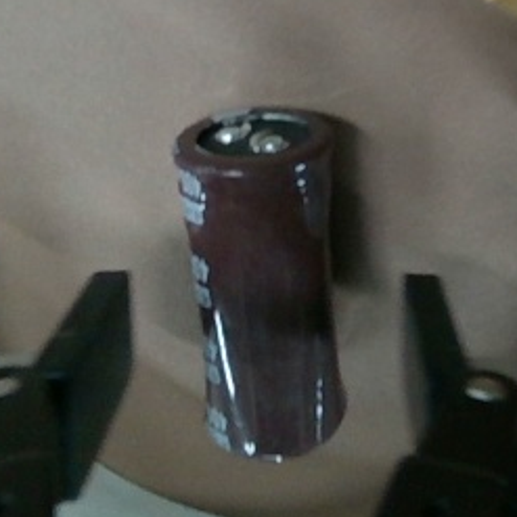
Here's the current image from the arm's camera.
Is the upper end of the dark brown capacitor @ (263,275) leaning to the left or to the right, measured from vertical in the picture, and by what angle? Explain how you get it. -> Ends: upper (246,110); lower (281,459)
Result: left by 6 degrees
